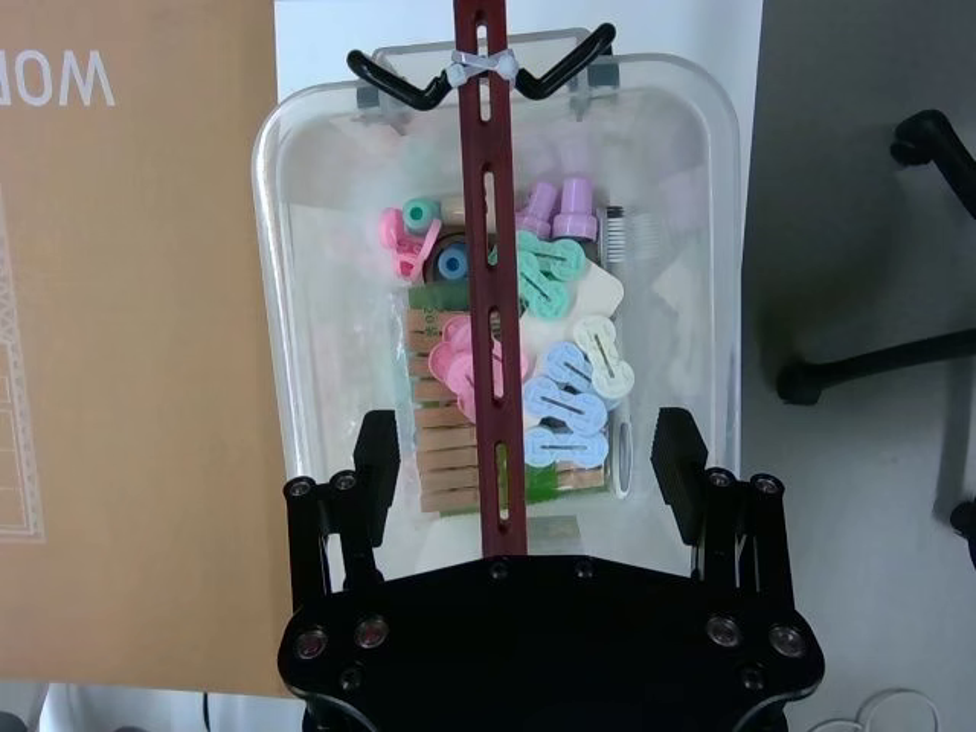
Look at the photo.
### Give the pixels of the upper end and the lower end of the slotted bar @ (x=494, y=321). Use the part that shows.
(x=482, y=74) and (x=506, y=554)

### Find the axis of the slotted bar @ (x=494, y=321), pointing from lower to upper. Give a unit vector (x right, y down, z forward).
(-0.05, -0.97, -0.24)

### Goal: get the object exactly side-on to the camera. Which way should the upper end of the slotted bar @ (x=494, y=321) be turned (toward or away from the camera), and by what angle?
turn it away from the camera by 11 degrees

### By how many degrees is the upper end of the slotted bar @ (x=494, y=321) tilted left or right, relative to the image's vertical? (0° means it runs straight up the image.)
left by 3 degrees

